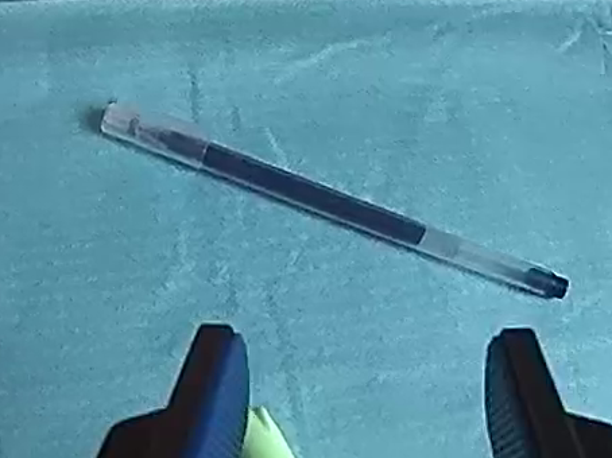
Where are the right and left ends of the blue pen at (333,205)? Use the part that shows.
(566,291) and (102,114)
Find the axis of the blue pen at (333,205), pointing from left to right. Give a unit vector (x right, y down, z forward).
x=0.93, y=0.36, z=0.02
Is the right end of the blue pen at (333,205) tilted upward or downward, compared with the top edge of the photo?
downward
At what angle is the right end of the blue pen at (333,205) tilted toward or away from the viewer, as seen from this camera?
2° away from the viewer
